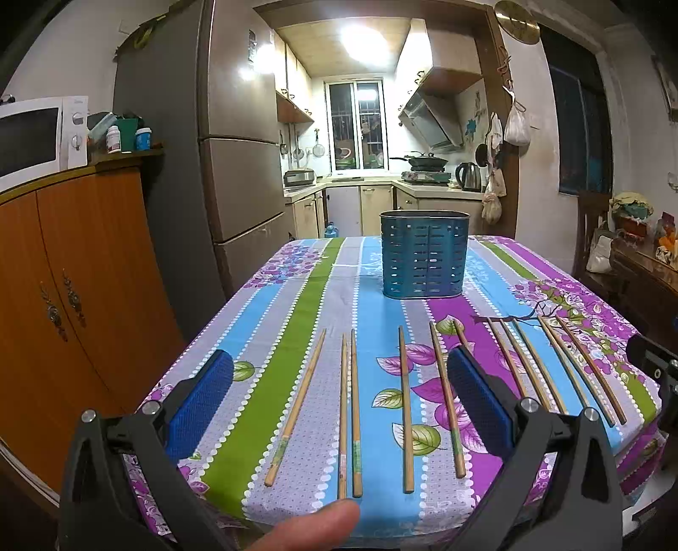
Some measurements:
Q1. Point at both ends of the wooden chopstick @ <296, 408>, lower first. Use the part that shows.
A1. <267, 486> and <325, 328>

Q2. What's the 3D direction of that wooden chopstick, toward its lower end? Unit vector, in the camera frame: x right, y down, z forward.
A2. x=-0.17, y=0.40, z=-0.90

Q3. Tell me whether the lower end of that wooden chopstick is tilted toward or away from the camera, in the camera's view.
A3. toward

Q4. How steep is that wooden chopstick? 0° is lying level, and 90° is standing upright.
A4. 0 deg

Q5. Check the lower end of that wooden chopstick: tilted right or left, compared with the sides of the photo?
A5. left

